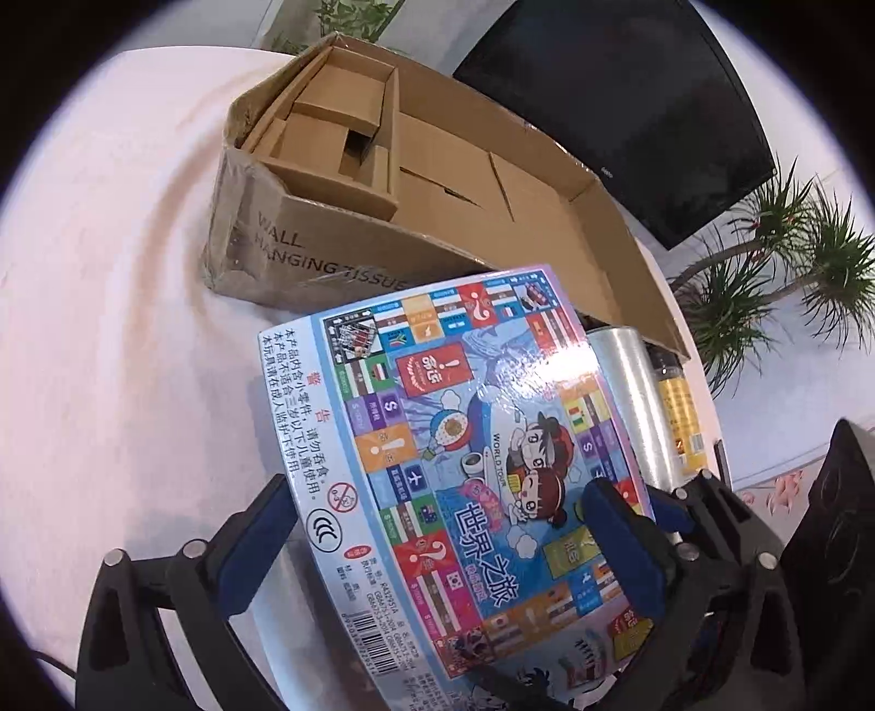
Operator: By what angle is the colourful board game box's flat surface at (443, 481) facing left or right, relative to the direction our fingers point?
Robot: 12° right
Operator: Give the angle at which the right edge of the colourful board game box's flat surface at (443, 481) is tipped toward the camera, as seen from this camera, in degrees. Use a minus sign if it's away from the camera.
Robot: -11
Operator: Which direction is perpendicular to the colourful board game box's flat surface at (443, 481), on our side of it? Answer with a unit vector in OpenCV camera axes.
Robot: (0.18, -0.35, -0.92)
